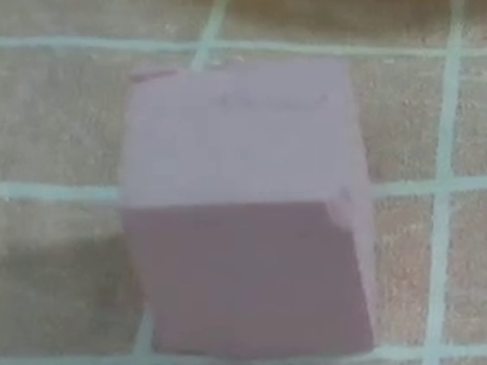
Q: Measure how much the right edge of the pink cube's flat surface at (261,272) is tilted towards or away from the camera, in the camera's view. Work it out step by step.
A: Normal (right, down, forward): (-0.09, 0.65, -0.75)
Result: 6 degrees towards
